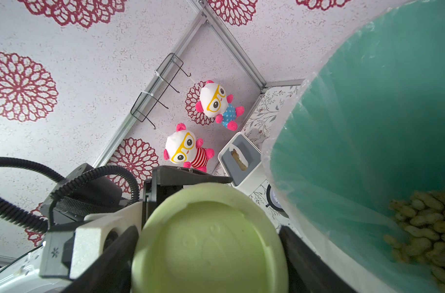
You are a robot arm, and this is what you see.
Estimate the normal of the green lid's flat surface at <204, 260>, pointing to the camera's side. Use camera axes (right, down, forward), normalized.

(0.05, -0.10, -0.99)

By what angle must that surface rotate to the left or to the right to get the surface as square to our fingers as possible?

turn it right by 2°

